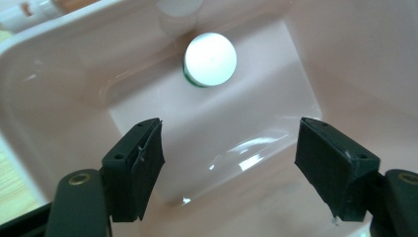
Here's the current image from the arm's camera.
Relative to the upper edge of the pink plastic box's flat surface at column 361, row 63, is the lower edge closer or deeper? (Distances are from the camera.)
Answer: Deeper.
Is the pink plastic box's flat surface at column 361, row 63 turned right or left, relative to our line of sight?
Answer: Left.
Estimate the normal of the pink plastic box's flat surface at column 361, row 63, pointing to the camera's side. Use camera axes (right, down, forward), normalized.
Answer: [-0.90, 0.40, -0.14]
